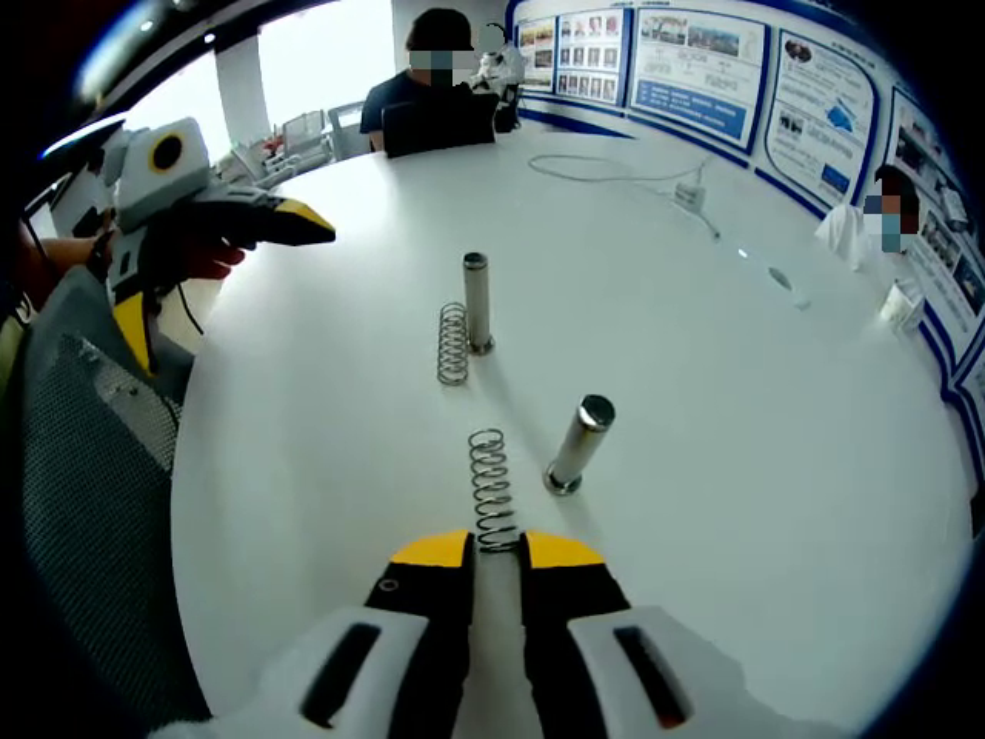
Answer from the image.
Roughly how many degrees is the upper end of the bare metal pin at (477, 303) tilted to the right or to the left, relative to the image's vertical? to the left by 3°
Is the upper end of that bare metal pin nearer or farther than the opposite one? nearer
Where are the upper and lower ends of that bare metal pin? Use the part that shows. (474, 252) and (480, 354)
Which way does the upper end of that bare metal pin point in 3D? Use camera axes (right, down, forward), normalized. x=-0.01, y=-0.63, z=-0.78
